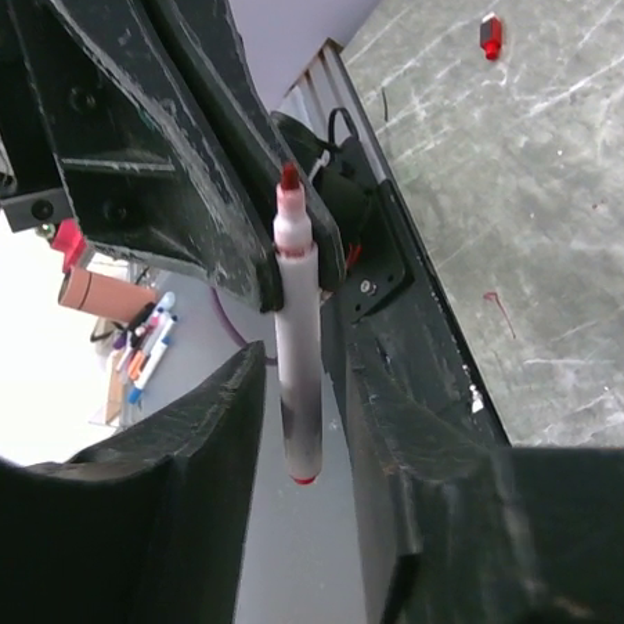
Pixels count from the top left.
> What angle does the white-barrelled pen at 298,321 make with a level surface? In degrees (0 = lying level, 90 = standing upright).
36°
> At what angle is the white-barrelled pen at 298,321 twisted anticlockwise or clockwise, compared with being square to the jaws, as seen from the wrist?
0°
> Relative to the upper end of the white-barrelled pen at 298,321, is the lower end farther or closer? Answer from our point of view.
Farther
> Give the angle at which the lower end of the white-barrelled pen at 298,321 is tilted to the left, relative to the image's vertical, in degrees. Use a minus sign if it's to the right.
-2
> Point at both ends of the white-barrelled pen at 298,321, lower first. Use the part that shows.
305,483 and 292,163
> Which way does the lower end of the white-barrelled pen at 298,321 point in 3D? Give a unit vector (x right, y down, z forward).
[0.02, 0.79, 0.62]
